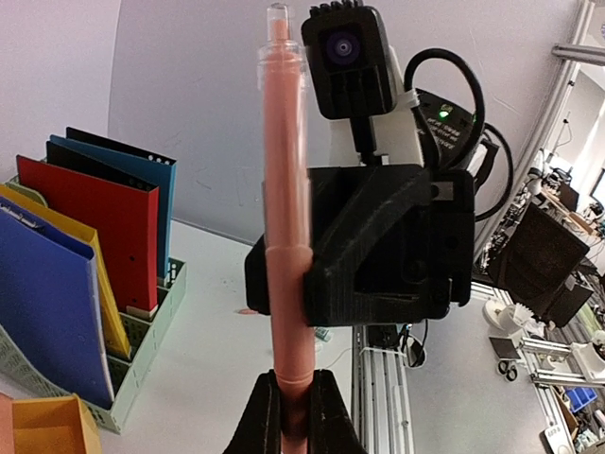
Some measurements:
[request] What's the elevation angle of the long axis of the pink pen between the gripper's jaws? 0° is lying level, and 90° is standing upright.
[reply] 63°
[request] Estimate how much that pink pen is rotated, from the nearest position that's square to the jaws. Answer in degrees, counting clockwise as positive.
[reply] -2
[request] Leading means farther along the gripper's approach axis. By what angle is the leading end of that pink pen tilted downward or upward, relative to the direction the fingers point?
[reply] 75° upward
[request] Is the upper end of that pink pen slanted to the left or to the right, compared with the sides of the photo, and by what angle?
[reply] 2° to the left
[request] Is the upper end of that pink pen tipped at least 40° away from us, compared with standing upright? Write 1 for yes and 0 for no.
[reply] 0
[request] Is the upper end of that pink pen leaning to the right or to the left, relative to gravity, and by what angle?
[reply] 21° to the left
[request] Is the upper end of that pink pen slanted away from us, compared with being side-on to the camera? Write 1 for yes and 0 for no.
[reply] 0
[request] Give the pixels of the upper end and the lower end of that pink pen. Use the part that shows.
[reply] (279, 4) and (297, 453)
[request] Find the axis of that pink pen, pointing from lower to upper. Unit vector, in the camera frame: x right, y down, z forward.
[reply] (-0.03, -0.98, -0.20)
